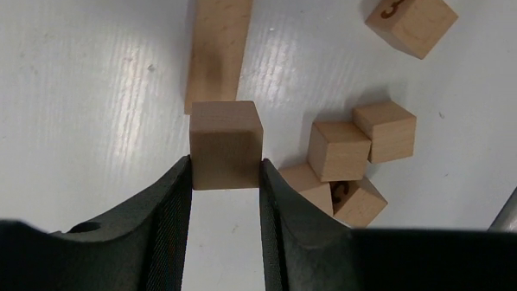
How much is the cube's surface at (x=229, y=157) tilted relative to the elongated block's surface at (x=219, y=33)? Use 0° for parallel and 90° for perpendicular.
7 degrees

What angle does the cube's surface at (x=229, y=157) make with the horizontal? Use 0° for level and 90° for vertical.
7 degrees

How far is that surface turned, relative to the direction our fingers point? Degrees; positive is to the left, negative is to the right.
-2

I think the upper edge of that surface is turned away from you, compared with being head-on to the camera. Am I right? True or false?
false

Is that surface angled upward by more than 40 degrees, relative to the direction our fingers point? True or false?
false

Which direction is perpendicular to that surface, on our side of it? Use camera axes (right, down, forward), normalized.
x=0.08, y=0.51, z=-0.86

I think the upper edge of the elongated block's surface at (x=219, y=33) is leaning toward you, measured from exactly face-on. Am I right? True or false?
true

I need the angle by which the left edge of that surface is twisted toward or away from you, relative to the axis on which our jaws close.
8 degrees toward

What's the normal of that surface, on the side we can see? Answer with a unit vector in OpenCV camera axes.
x=0.18, y=0.47, z=-0.87

